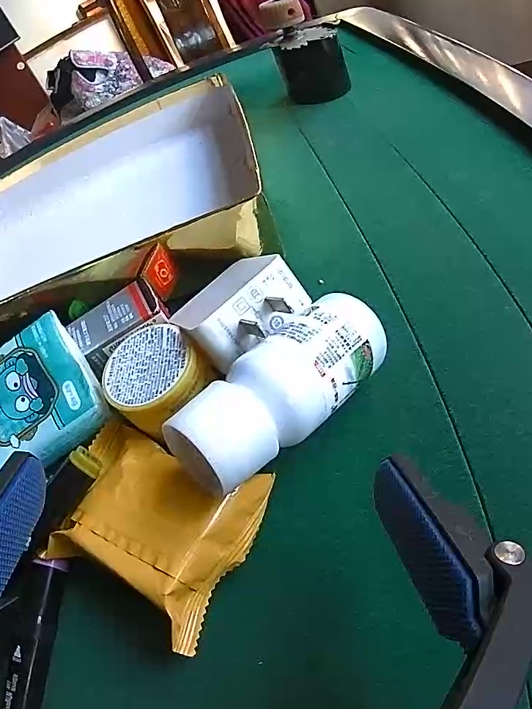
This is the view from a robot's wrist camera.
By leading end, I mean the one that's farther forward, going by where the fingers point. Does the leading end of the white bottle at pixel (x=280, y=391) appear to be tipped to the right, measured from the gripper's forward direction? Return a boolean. true
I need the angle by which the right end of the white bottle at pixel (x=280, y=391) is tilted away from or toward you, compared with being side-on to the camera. 27° away from me
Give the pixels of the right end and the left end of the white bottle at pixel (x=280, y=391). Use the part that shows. (x=368, y=307) and (x=188, y=472)
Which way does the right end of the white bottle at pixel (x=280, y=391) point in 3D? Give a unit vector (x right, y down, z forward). x=0.68, y=-0.58, z=0.45
